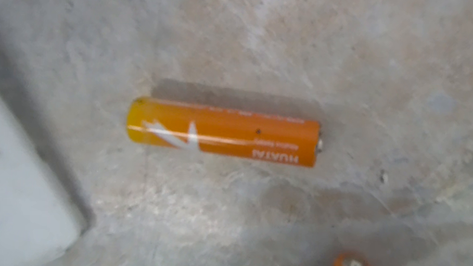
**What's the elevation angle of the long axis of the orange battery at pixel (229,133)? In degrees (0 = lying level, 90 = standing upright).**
0°

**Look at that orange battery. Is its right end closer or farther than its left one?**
closer

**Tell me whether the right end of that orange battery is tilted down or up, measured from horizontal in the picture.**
down

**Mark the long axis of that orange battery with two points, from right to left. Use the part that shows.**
(320,146) and (126,118)

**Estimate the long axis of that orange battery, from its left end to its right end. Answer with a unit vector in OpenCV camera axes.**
[0.96, 0.14, -0.24]

